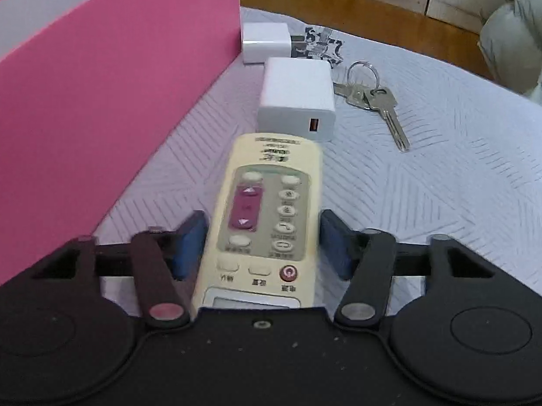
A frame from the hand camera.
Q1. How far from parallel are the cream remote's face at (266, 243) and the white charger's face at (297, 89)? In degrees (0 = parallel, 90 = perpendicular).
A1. 3 degrees

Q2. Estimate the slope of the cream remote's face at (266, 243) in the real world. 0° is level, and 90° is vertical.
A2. 3 degrees

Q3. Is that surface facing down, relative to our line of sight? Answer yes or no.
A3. No

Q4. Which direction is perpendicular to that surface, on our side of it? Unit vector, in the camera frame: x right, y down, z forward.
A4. x=-0.02, y=-0.50, z=-0.86

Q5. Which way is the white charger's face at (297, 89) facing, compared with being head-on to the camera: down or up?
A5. Up

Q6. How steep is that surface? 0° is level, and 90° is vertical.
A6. 1 degree

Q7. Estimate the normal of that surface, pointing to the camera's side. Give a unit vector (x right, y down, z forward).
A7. x=0.03, y=-0.53, z=-0.85

